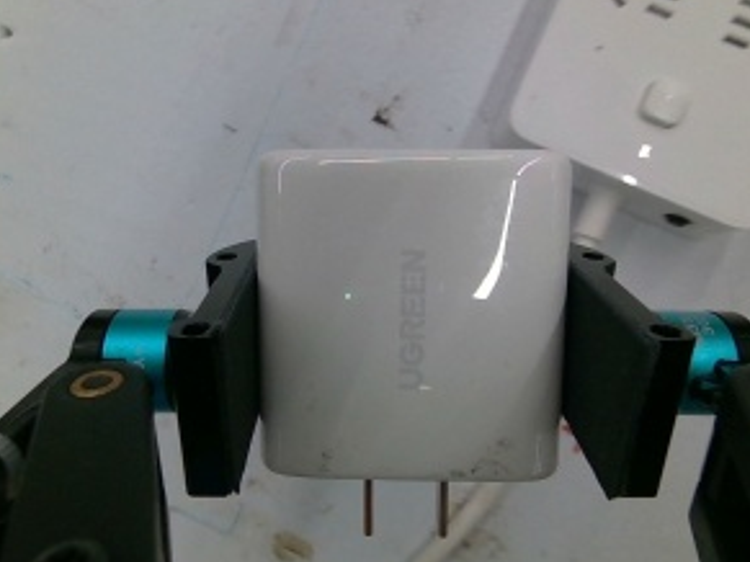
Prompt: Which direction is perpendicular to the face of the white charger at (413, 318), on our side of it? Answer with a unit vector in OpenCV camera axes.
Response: (-0.03, 0.10, -0.99)

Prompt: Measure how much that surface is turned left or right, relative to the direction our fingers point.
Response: left by 4 deg

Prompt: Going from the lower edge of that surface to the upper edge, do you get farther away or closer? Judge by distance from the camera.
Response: closer

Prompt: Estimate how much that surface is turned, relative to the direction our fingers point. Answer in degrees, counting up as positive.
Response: 12

